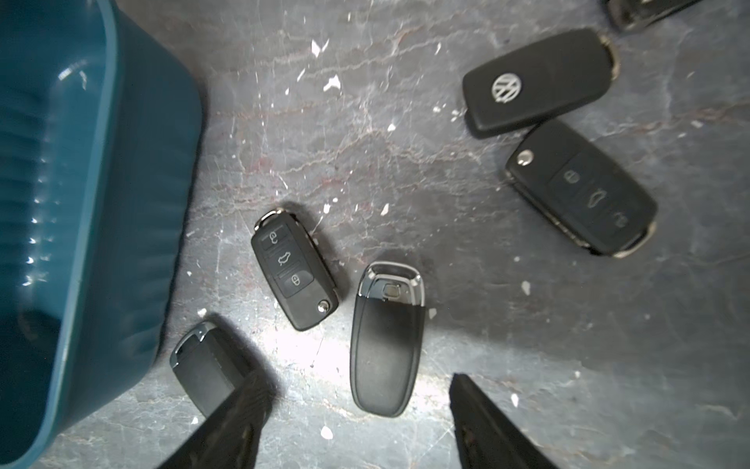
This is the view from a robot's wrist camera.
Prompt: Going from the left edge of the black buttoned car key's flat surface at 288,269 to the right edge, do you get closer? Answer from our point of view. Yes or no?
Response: Yes.

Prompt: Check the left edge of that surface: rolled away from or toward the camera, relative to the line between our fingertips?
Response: Away.

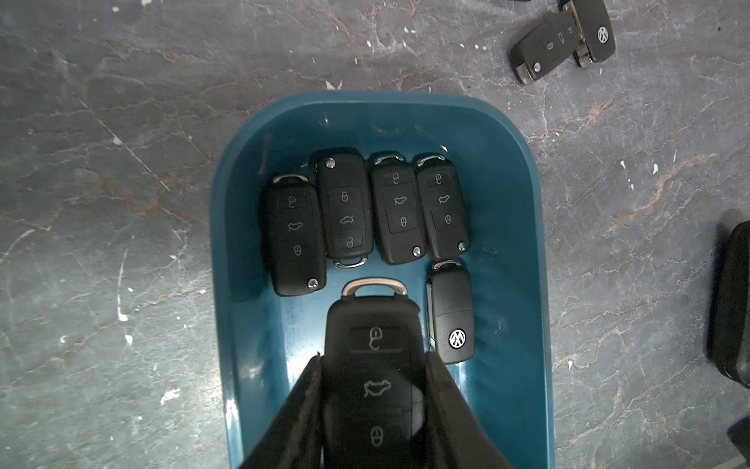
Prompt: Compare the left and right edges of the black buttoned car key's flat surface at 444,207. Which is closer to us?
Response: Left.

